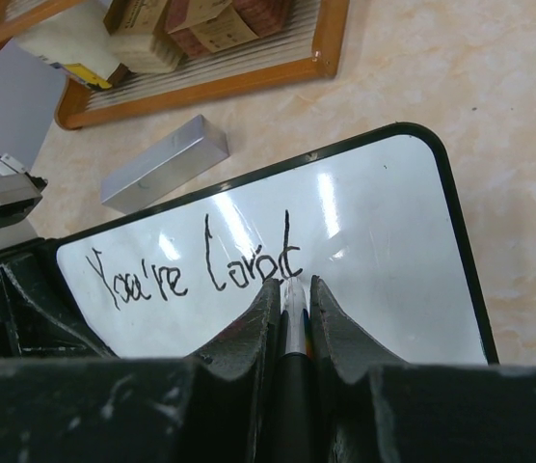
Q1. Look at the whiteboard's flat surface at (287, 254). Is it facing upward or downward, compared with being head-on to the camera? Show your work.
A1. Normal (right, down, forward): (-0.44, 0.31, -0.84)
Result: Down

